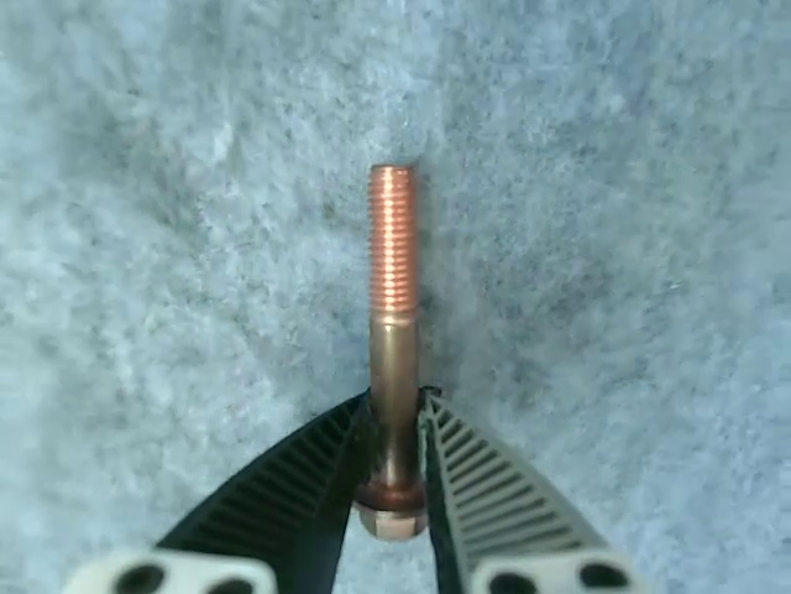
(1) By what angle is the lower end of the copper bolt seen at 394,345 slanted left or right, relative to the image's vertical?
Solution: 0°
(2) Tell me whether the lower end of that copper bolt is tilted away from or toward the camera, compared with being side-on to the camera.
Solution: Away from the camera
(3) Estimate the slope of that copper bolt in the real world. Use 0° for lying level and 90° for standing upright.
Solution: 11°
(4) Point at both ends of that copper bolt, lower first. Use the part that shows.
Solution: 394,537 and 393,165
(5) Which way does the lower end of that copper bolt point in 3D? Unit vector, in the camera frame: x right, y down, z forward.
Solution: x=0.00, y=0.96, z=0.27
